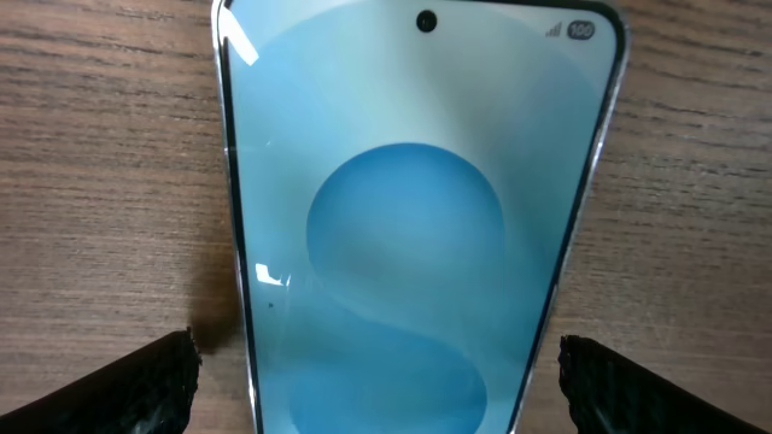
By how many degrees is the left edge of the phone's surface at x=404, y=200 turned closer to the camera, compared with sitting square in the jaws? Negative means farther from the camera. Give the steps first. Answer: Normal (right, down, forward): [0.06, 0.41, -0.91]
Line between the fingertips: [1.00, 0.01, 0.00]
Result: 3
